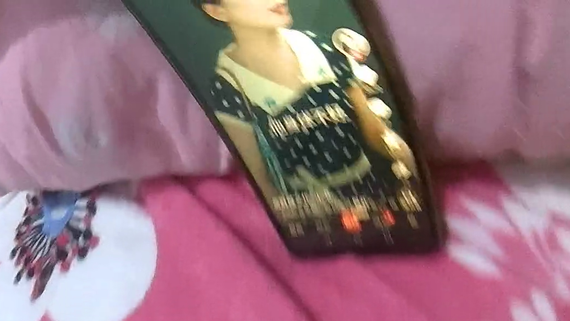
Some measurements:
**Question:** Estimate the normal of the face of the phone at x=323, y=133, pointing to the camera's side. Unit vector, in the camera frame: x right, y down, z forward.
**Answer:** (-0.27, 0.48, -0.84)

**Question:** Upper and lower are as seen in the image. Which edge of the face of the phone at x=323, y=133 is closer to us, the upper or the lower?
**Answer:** the upper edge

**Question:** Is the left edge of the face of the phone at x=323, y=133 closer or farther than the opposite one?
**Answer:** farther

